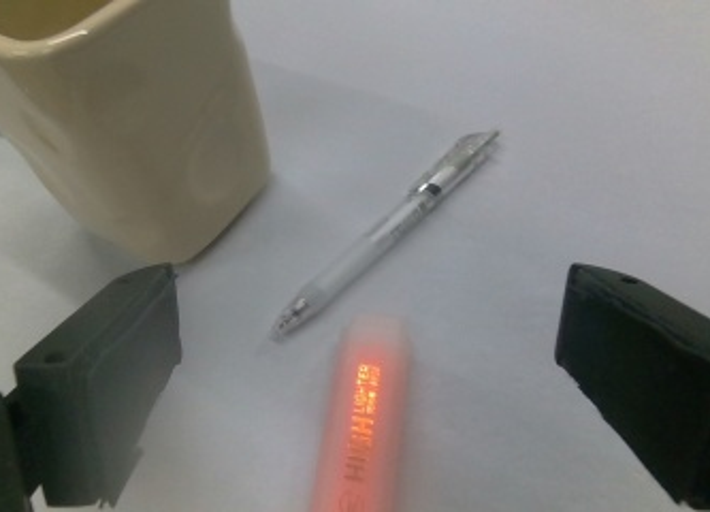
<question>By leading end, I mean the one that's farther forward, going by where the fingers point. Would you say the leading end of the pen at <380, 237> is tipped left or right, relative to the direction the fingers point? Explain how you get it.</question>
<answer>Ends: right <495, 129>; left <273, 337>
Axis, left to right (right, down, forward): x=0.68, y=-0.63, z=0.38
Fingers: x=-0.07, y=-0.30, z=0.95
Result: Right</answer>
